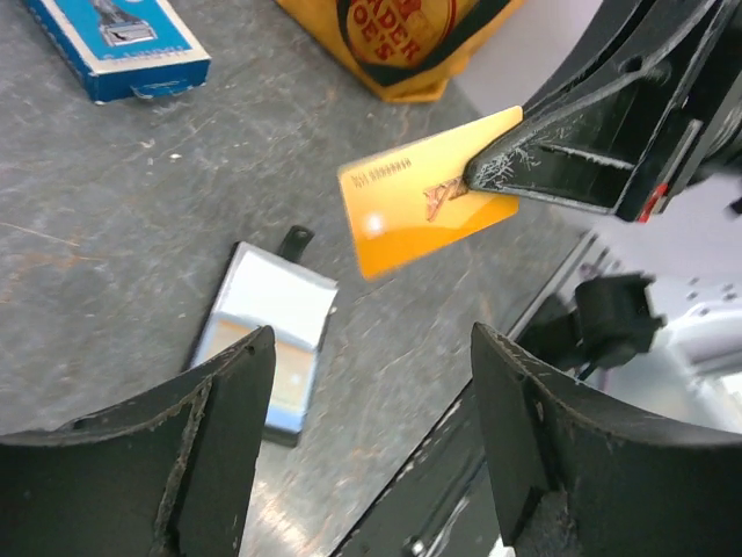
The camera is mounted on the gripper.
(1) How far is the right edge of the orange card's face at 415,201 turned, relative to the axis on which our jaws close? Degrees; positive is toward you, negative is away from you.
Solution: -26
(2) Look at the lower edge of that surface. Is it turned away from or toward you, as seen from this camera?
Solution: Away.
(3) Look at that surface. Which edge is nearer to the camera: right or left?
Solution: The left edge.
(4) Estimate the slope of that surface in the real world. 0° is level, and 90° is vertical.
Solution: 54 deg.
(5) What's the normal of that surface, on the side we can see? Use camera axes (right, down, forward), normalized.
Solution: [0.44, 0.50, -0.75]
